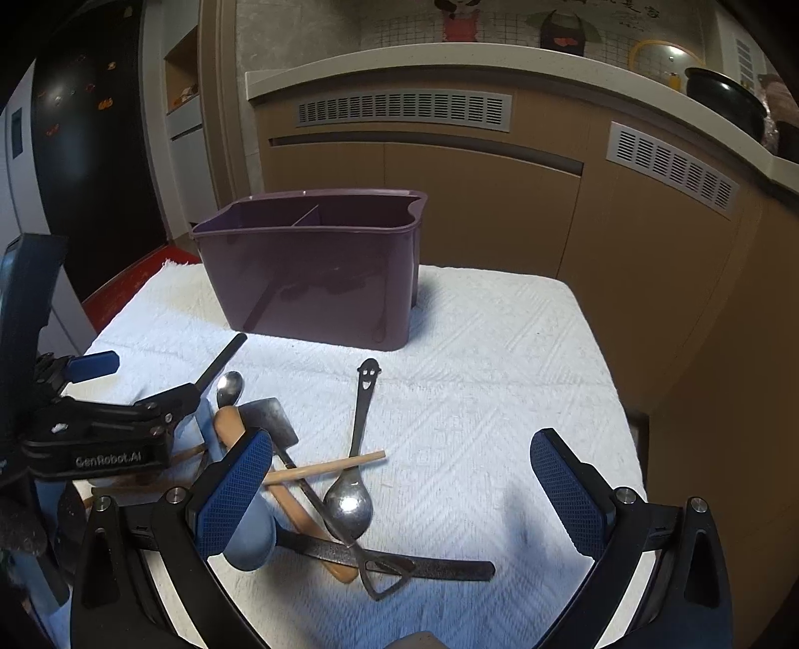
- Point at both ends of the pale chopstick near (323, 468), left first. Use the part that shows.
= (261, 480) and (386, 453)
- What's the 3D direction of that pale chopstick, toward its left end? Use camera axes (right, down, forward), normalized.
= (-0.95, 0.19, -0.24)
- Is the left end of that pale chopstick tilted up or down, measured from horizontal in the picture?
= down
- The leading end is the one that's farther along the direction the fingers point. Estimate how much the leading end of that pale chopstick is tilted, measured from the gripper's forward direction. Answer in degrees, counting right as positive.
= 74
